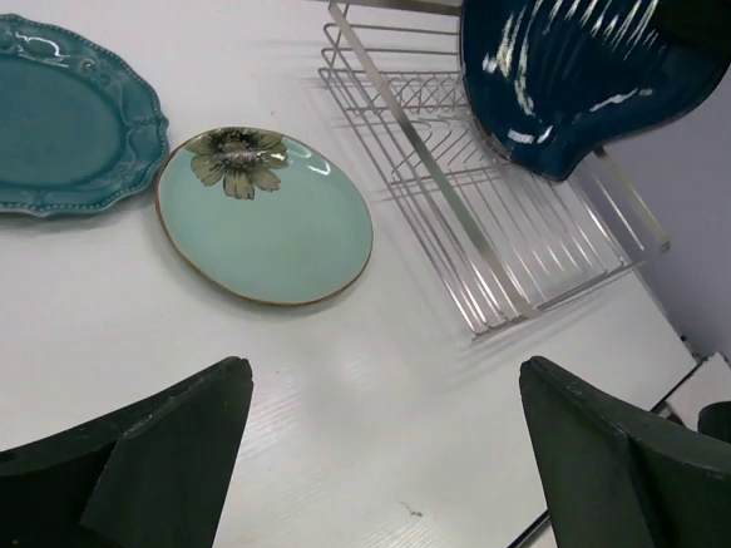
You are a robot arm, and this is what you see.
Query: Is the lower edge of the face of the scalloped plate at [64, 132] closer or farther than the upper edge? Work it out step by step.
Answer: Normal (right, down, forward): x=0.41, y=-0.49, z=-0.77
Result: closer
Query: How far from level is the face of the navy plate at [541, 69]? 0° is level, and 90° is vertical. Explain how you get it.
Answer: Normal (right, down, forward): x=0.01, y=0.13, z=-0.99
Up: x=0.41, y=-0.49, z=-0.77
Result: 46 degrees
